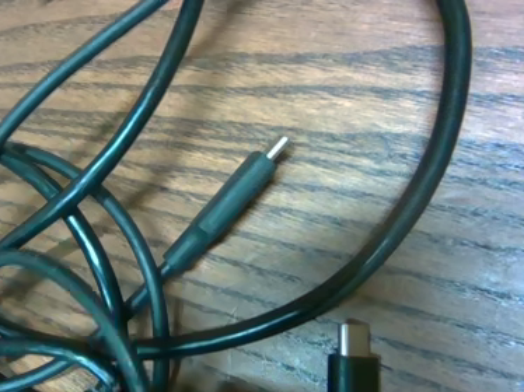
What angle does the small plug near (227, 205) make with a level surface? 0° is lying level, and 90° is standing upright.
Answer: 0 degrees
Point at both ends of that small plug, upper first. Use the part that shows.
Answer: (286, 136) and (171, 269)
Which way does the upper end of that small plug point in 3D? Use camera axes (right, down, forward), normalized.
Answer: [0.65, -0.76, 0.04]
